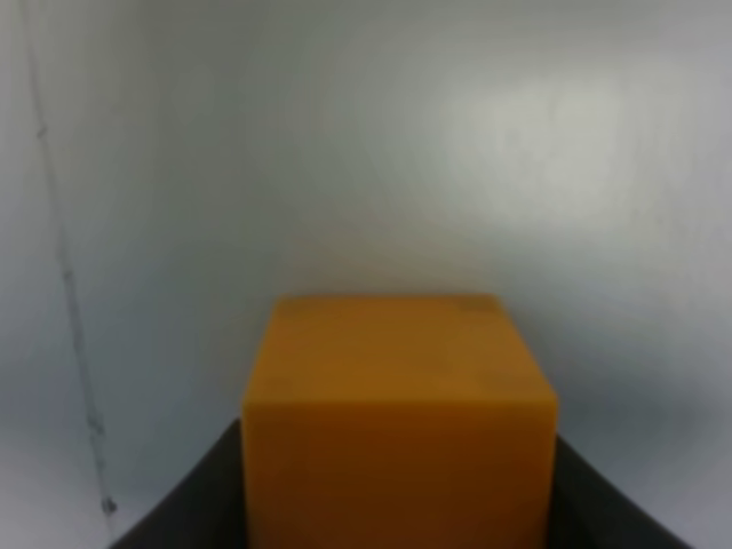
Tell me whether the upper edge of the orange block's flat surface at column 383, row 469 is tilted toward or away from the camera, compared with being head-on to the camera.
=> Toward
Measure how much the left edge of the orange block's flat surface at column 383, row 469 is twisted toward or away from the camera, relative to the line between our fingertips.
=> Toward by 2°
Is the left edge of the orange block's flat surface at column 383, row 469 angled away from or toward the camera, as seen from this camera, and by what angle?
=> Toward by 4°
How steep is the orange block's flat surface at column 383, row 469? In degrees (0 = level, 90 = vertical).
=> 5°
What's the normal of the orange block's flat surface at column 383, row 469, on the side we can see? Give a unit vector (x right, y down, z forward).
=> (0.03, 0.28, -0.96)
